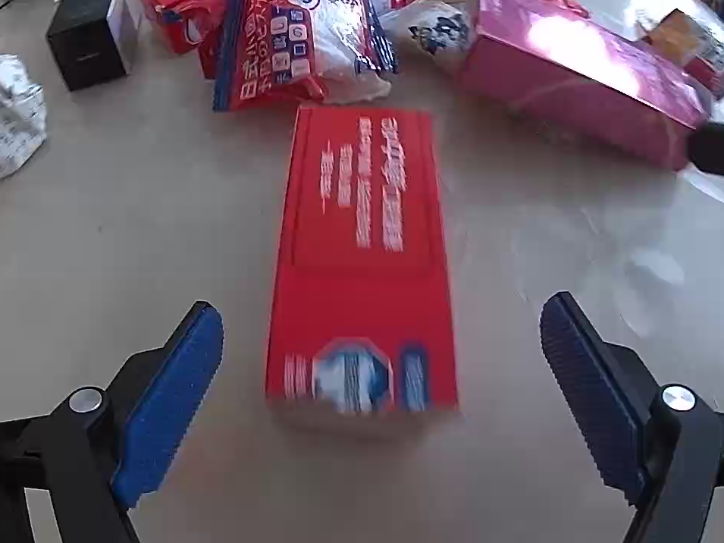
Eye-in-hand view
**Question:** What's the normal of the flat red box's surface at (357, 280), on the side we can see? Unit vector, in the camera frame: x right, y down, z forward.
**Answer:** (0.01, -0.46, -0.89)

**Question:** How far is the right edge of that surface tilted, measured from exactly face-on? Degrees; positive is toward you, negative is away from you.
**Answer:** 0

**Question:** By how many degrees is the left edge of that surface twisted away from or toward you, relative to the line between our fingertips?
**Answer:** Toward by 1°

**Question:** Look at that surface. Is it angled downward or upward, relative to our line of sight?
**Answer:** Up

